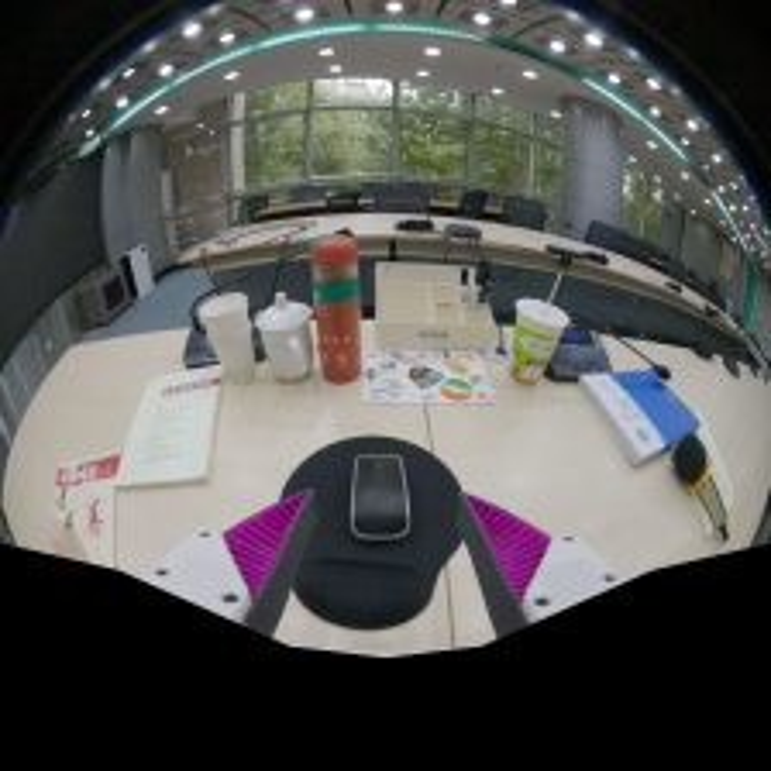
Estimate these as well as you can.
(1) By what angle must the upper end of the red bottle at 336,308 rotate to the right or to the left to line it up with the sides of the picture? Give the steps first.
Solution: Ends: upper 333,235; lower 342,381
Result: Turn it 4 degrees to the right.
